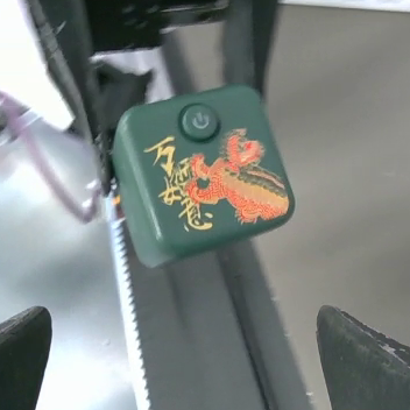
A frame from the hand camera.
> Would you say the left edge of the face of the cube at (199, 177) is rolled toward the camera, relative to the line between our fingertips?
yep
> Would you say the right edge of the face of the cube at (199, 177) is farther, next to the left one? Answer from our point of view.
yep
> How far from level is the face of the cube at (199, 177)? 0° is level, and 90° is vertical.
46°
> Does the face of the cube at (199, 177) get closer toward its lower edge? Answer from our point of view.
yep
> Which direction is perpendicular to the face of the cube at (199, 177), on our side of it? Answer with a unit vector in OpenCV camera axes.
[0.23, -0.22, -0.95]
